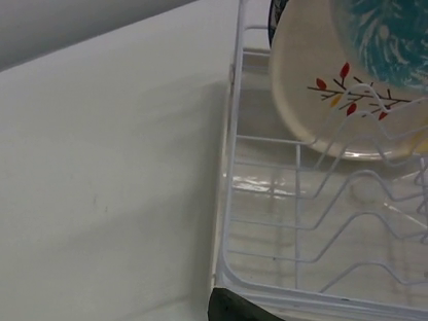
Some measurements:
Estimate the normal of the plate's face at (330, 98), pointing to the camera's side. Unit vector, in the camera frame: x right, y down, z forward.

x=0.04, y=0.53, z=-0.85

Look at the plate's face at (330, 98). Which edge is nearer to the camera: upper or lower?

The upper edge.

